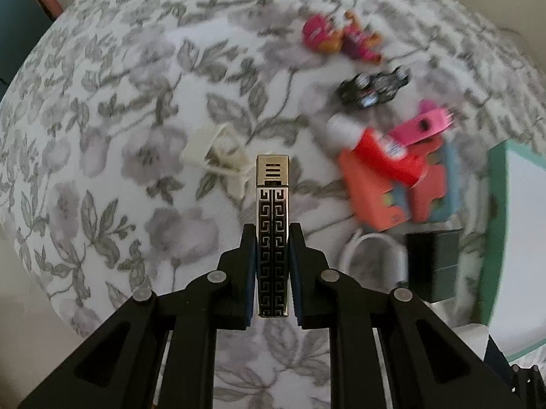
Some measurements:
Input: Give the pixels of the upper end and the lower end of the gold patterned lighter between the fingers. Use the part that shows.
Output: <272, 154> and <274, 317>
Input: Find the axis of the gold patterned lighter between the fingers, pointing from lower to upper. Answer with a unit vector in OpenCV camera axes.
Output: x=-0.01, y=-1.00, z=0.05
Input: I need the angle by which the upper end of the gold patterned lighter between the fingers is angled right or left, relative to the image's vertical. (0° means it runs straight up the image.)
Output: 1 degree left.
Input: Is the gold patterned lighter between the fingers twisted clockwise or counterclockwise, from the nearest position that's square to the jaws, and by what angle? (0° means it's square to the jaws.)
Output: 1 degree counterclockwise.
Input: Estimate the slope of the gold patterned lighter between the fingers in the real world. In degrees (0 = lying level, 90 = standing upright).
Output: 5 degrees.
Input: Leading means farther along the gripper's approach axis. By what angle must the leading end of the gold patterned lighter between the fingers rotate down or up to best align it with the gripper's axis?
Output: Turn it 63 degrees down.
